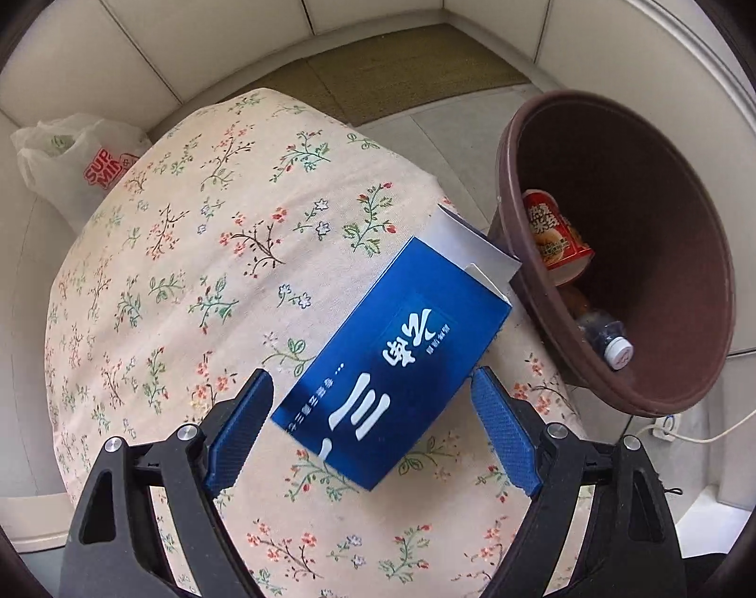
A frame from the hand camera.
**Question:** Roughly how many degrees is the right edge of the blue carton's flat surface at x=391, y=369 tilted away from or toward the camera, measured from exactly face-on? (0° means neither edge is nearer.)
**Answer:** Toward by 4°

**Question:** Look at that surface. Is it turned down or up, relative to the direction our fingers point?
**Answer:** Up

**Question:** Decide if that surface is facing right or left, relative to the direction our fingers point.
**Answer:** Left

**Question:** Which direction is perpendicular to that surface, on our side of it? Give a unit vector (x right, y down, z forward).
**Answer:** (-0.11, -0.23, -0.97)

